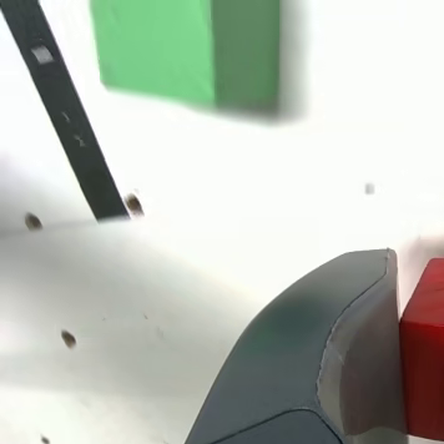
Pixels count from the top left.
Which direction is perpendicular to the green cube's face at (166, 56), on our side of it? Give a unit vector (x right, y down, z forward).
[-0.54, 0.31, -0.78]
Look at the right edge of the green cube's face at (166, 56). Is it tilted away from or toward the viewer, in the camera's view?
Toward.
